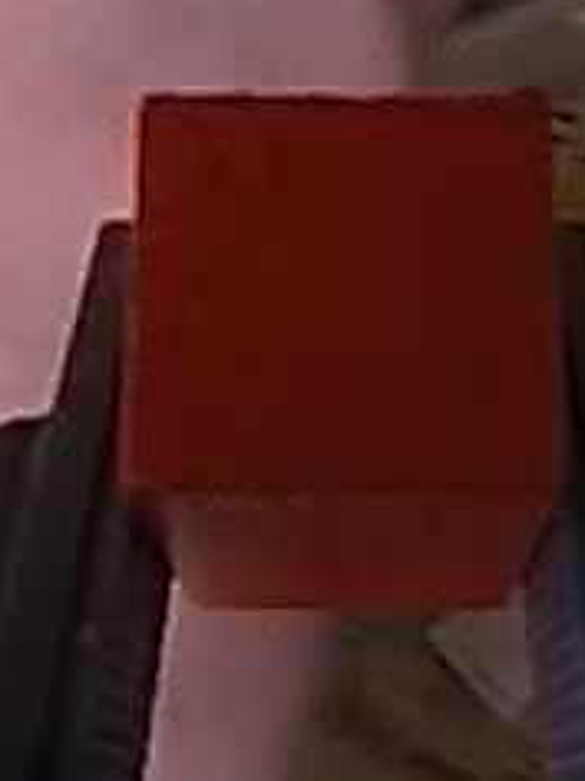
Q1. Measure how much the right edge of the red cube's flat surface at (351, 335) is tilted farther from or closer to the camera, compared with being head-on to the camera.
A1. 3° farther from the camera

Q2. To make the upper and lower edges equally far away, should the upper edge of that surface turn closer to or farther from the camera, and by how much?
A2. turn it 16° closer to the camera

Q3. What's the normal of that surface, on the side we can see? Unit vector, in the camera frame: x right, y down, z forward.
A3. [0.02, -0.25, -0.97]

